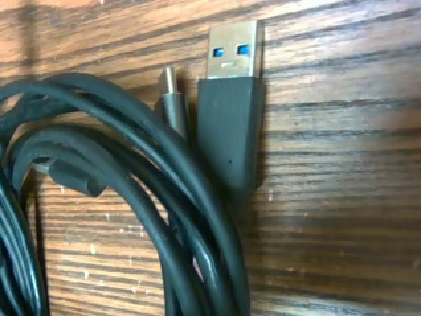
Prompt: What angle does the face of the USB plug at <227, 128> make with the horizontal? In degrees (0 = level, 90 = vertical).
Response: 7°

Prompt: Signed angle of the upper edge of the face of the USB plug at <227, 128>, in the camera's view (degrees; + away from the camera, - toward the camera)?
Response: 3

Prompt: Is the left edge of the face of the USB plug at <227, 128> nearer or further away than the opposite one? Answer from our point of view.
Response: further away

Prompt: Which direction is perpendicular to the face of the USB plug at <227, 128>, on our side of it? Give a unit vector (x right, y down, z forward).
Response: x=-0.46, y=0.00, z=-0.89

